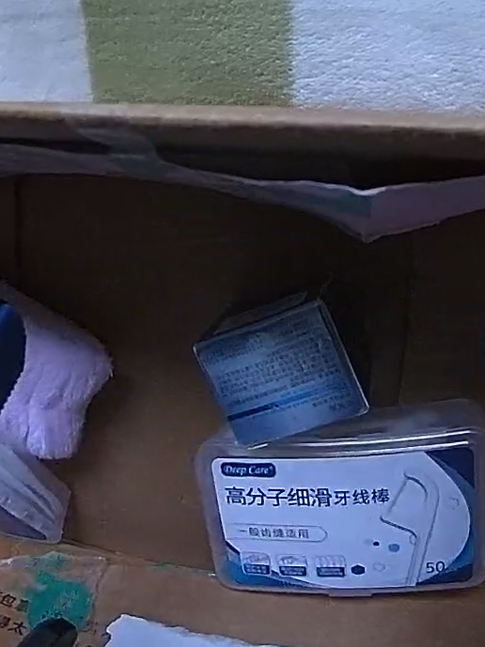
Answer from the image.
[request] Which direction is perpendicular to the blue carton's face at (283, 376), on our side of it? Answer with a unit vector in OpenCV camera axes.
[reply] (-0.26, 0.23, -0.94)
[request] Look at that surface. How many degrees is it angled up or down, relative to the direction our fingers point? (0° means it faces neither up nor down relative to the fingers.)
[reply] up by 19°
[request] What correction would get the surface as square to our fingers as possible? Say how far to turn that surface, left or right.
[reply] turn it right by 15°
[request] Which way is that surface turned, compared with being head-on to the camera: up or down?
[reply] down
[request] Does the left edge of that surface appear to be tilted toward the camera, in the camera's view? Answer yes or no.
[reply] no
